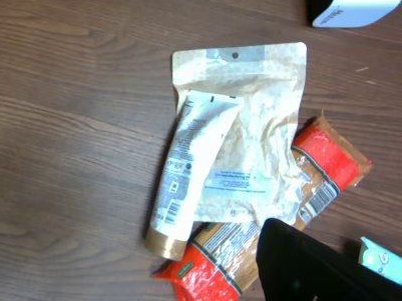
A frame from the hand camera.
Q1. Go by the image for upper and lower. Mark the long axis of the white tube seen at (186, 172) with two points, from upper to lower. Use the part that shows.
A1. (210, 91) and (161, 255)

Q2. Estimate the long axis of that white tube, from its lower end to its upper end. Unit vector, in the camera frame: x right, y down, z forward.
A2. x=0.27, y=-0.94, z=0.19

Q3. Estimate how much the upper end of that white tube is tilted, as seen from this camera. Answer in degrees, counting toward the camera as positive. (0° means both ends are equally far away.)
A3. -7

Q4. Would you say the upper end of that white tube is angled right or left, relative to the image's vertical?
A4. right

